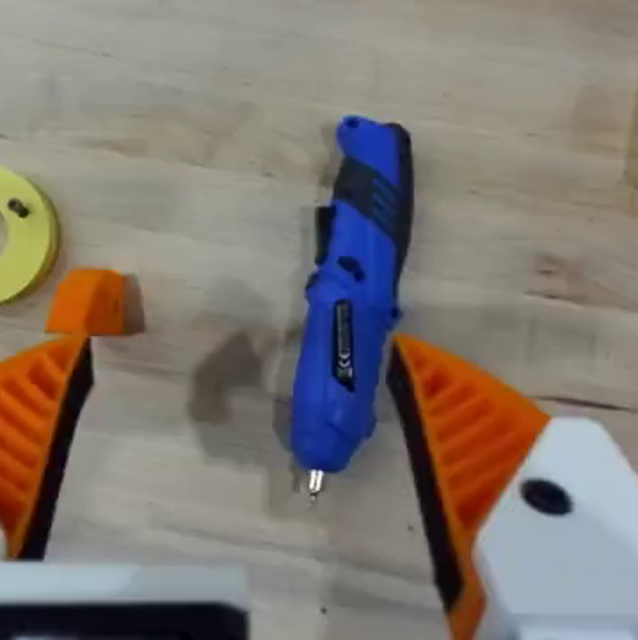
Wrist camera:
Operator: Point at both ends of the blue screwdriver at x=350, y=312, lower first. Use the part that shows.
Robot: x=314, y=501 and x=387, y=119
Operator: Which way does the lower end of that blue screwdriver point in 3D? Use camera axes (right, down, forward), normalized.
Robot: (-0.19, 0.98, -0.11)
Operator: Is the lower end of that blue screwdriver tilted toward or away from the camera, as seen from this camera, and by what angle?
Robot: Toward the camera by 8 degrees.
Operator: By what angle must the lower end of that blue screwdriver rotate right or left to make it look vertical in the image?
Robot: Turn it right by 11 degrees.
